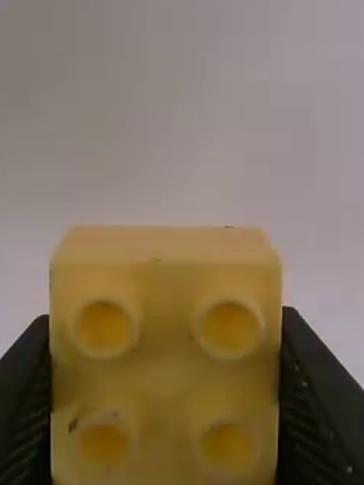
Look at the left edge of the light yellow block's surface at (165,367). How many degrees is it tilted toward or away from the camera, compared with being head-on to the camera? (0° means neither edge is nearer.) Toward by 3 degrees.
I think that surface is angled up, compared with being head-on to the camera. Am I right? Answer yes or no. No.
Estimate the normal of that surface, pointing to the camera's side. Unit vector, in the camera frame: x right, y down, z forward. (0.07, 0.15, -0.99)
